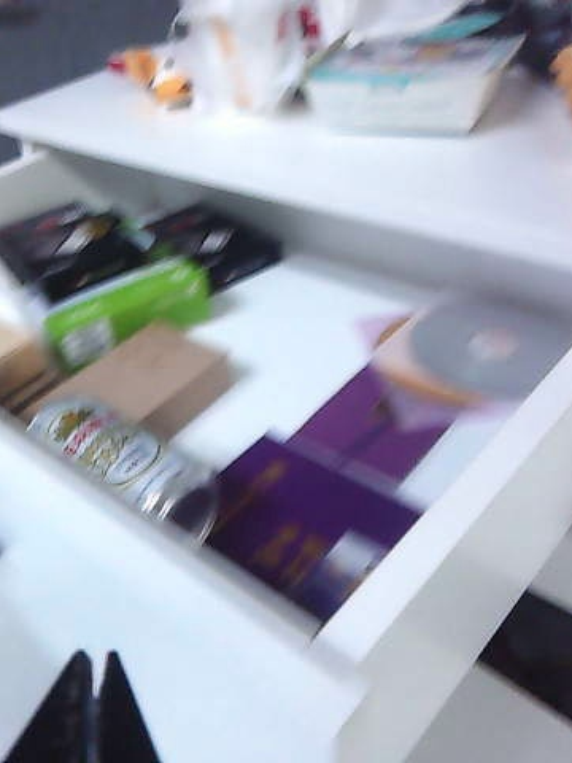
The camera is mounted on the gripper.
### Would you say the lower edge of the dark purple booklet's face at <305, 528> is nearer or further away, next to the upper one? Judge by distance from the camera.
nearer

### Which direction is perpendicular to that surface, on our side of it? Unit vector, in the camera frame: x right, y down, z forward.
[-0.03, -0.80, -0.60]

